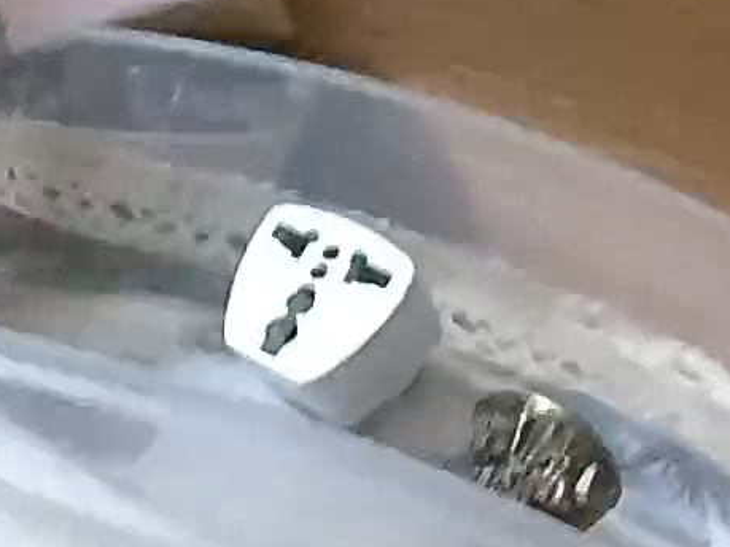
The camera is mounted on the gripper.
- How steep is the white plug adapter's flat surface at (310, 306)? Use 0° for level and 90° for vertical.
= 48 deg
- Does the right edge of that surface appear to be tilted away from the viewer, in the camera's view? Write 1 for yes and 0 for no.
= 0
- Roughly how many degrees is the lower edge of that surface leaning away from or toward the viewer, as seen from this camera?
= Toward the viewer by 24 deg
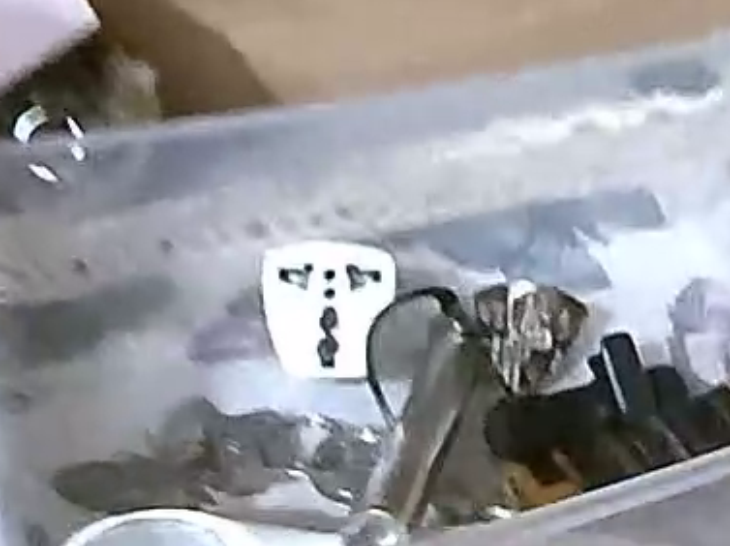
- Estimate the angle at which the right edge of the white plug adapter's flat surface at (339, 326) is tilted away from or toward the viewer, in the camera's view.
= Toward the viewer by 2 deg
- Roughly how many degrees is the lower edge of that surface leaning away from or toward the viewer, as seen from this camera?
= 0 deg
